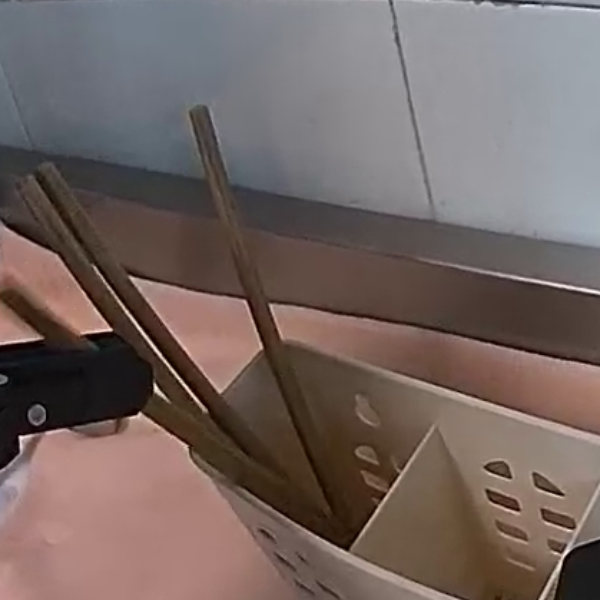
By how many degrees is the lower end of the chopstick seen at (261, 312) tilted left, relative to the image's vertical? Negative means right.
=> -20
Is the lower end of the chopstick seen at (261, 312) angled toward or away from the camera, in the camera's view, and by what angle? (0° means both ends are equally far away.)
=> 10° away from the camera.
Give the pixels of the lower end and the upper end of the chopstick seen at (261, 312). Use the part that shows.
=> (344, 513) and (195, 105)
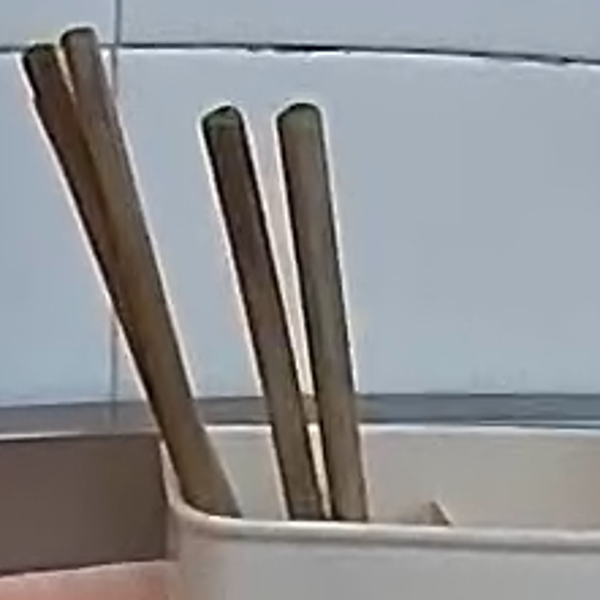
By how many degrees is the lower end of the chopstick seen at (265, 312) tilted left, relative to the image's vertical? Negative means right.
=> -12
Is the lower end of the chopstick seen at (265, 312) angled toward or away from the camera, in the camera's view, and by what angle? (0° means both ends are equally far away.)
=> 36° away from the camera.
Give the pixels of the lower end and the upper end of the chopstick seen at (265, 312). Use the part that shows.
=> (309, 519) and (220, 106)
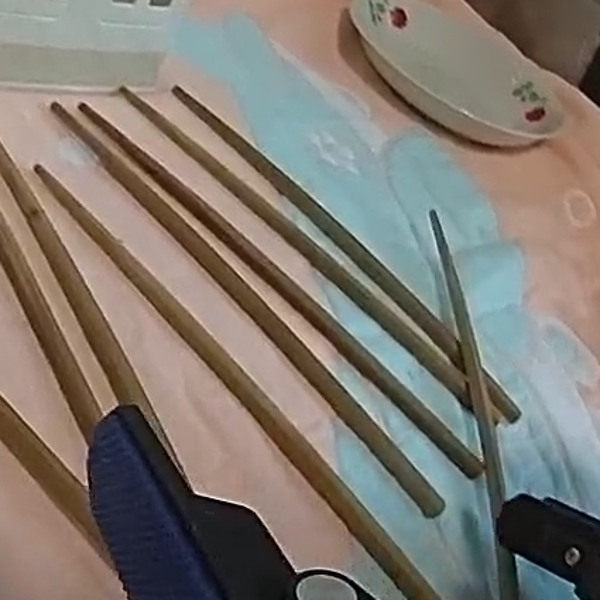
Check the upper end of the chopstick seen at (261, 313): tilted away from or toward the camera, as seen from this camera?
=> Away from the camera.
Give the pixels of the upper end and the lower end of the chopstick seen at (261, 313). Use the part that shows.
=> (69, 119) and (439, 515)
